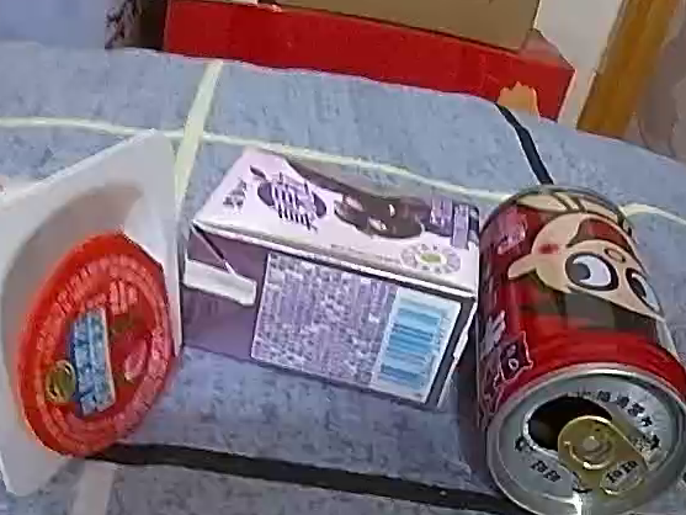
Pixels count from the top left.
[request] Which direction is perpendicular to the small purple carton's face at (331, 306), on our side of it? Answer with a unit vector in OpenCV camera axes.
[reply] (-0.17, 0.44, -0.88)
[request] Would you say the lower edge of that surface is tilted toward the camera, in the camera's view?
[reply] no
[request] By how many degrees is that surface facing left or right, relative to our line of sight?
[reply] left by 12°
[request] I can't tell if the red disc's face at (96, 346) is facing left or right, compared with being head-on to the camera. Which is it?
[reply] right
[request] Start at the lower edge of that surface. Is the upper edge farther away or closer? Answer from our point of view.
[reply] closer
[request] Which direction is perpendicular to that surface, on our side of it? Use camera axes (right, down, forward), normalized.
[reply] (0.89, 0.17, -0.41)
